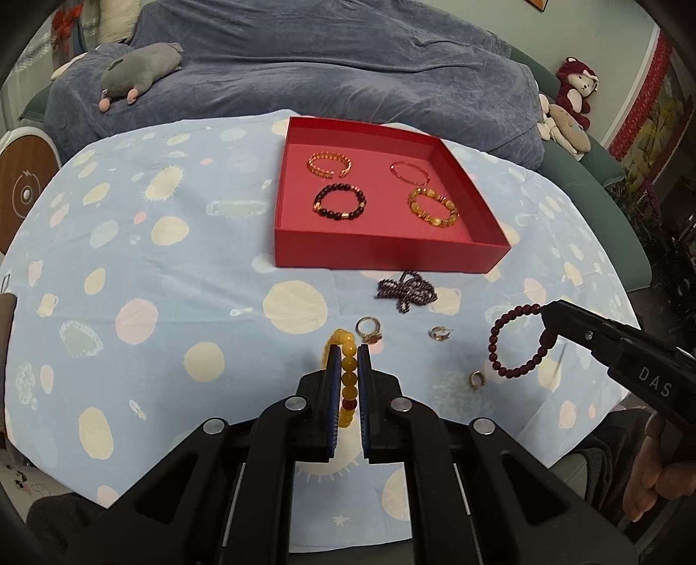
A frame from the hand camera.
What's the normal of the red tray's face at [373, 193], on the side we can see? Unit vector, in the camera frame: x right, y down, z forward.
(0.18, -0.54, -0.82)
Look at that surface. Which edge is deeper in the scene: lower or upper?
the upper edge
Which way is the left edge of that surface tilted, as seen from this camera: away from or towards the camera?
towards the camera
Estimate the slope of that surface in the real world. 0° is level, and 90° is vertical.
0 degrees
